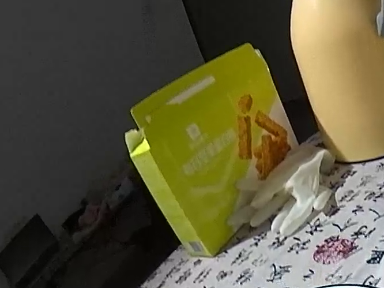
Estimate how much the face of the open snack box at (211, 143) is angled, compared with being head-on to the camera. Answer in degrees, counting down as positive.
-12
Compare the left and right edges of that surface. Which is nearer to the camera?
Left
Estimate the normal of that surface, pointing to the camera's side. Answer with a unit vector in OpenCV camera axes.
x=0.56, y=-0.18, z=-0.81
